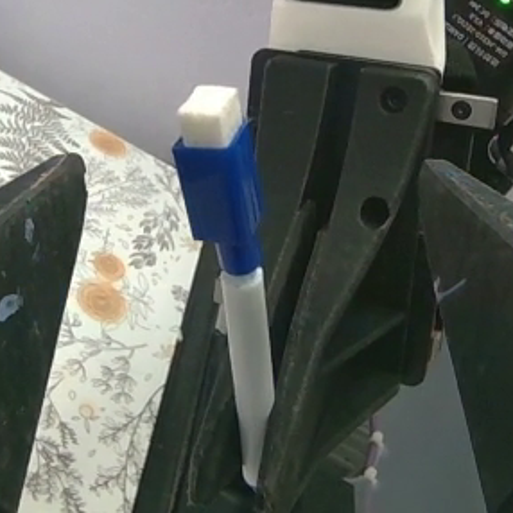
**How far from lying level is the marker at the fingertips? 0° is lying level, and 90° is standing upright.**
53 degrees

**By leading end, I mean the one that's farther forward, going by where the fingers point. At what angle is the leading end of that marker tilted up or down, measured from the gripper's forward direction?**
67 degrees up

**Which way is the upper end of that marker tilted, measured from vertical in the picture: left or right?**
Left

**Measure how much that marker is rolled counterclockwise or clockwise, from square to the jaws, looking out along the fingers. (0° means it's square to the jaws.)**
7 degrees counterclockwise

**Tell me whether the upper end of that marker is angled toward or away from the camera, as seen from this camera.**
Toward

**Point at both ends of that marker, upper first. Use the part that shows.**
(206, 85) and (271, 484)

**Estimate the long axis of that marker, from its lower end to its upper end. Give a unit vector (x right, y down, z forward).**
(-0.11, -0.75, -0.65)

